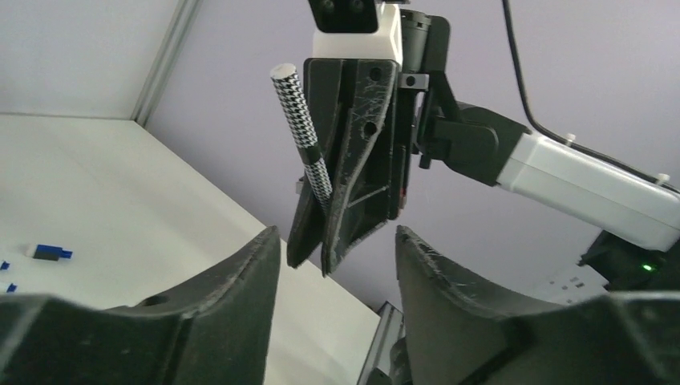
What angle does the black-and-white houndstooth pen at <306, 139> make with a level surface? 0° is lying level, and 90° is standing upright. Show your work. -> Ends: lower <329, 210>; upper <281, 64>
Axis, upper to lower (right, down, forward): x=0.15, y=0.59, z=0.79
Up: x=0.54, y=-0.79, z=-0.29
Result: 38°
